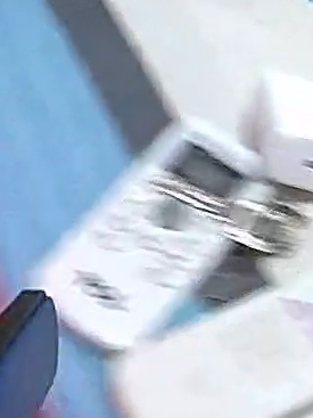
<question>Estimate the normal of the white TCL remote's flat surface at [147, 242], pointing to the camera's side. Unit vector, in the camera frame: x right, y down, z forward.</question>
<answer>(0.09, -0.53, -0.84)</answer>
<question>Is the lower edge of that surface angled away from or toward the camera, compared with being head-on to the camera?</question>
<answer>toward the camera</answer>
